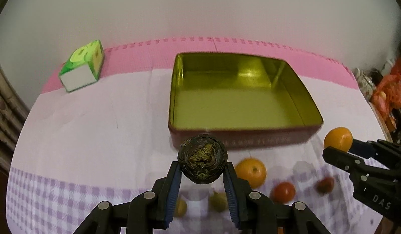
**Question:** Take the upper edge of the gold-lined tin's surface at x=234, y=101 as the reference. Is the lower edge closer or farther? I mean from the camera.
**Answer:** Closer

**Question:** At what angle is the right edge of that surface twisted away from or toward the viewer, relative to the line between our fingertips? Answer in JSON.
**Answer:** {"direction": "away", "degrees": 1}

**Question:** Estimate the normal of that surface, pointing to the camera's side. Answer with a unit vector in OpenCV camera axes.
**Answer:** x=0.03, y=-0.60, z=-0.80

